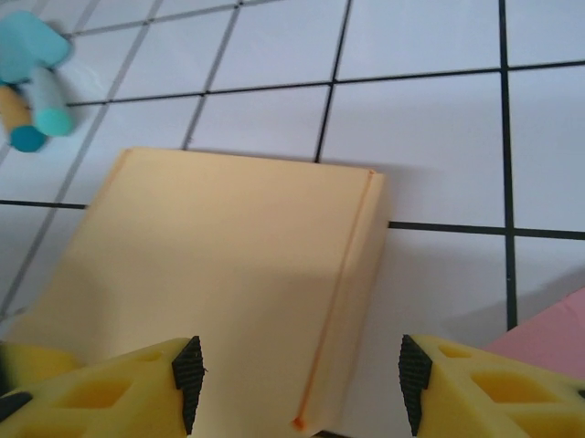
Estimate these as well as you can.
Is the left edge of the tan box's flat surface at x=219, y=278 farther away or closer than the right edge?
farther away

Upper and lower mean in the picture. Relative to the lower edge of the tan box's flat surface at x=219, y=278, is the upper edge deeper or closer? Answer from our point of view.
deeper

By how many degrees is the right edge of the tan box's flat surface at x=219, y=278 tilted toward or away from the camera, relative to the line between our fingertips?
15 deg toward the camera

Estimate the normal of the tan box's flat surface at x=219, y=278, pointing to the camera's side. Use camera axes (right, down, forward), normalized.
x=-0.28, y=-0.44, z=-0.85

